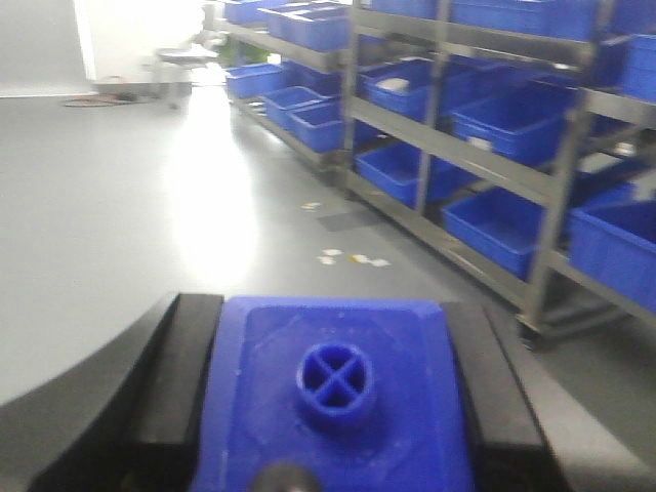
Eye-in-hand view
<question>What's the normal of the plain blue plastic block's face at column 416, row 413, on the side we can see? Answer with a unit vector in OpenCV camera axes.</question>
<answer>(0.05, -0.73, -0.68)</answer>
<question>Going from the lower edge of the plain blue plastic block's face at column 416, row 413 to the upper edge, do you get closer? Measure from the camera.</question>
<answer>no</answer>
